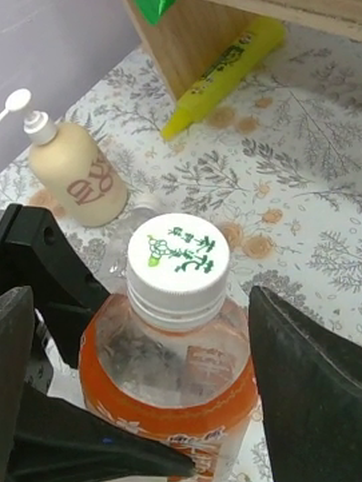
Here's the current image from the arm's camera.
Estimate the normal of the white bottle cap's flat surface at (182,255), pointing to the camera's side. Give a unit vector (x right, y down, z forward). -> (-0.05, -0.60, -0.80)
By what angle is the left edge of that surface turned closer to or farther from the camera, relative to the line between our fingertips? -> farther by 6°
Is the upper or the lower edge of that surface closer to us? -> lower
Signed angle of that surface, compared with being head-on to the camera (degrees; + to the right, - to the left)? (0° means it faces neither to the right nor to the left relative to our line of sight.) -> -3
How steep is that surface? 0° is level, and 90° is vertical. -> 18°
